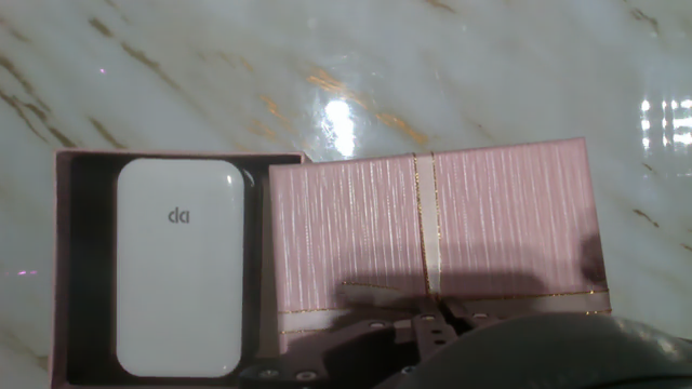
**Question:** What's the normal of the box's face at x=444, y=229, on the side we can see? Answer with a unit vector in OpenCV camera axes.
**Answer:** (-0.08, -0.11, -0.99)

